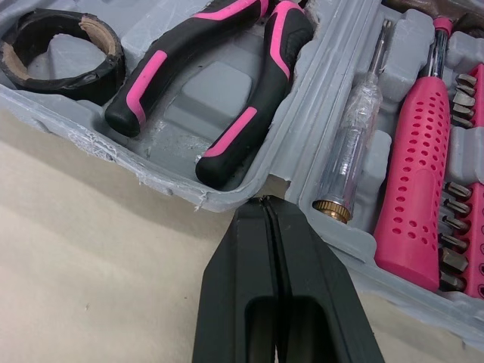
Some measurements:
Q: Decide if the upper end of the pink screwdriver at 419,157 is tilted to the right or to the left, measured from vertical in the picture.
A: To the right
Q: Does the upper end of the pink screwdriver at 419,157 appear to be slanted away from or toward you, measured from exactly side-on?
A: Away from me
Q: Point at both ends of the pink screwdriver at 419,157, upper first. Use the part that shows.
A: 439,18 and 400,282
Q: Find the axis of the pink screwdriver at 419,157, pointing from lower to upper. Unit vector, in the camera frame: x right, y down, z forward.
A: [0.38, -0.83, 0.42]
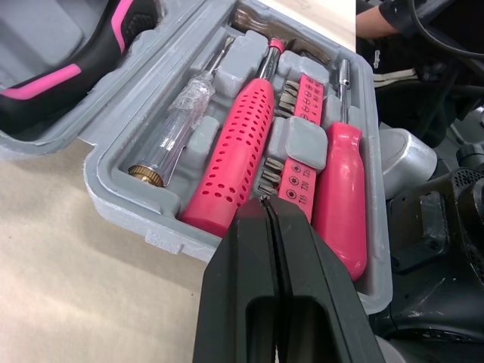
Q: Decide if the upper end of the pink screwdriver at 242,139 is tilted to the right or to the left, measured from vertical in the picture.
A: To the right
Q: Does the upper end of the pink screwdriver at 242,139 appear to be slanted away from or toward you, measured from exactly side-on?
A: Away from me
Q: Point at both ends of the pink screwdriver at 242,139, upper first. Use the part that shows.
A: 278,39 and 208,232
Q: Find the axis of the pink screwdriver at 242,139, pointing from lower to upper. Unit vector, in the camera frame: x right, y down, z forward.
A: [0.23, -0.73, 0.64]
